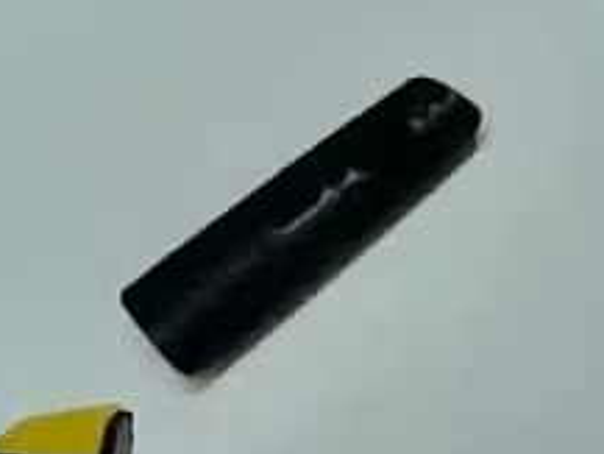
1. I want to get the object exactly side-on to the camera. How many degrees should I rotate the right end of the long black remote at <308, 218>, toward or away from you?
Turn it toward me by 22°.
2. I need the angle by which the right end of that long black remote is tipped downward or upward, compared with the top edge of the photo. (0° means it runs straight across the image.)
Upward by 37°.
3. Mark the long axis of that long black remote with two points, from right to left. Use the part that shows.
<468, 95> and <148, 339>
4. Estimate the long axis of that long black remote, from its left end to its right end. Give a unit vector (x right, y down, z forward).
[0.76, -0.58, 0.31]
